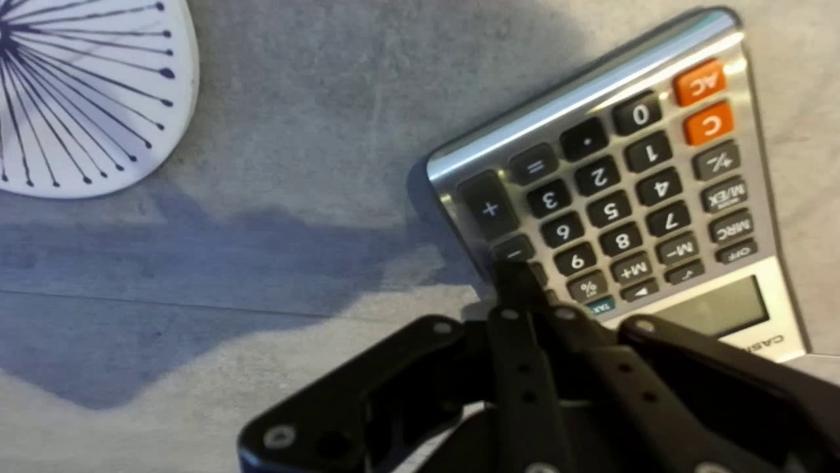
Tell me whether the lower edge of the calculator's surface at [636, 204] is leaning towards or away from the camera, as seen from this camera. Away
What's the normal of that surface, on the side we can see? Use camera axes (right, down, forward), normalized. x=0.03, y=0.51, z=-0.86
